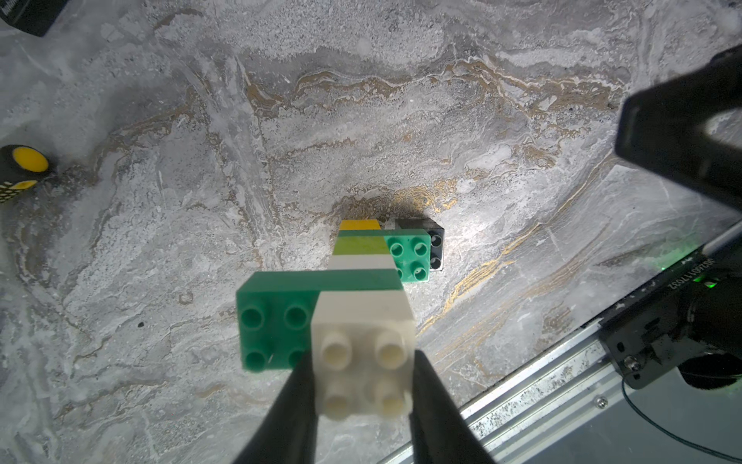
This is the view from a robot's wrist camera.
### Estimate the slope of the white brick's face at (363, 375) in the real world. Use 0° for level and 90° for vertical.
12°.

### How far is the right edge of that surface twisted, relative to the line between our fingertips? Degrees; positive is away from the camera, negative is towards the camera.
1

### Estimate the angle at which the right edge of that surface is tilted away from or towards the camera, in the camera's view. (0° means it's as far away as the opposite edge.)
1° away.

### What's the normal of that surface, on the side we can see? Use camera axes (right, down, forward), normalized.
(0.04, 0.03, -1.00)

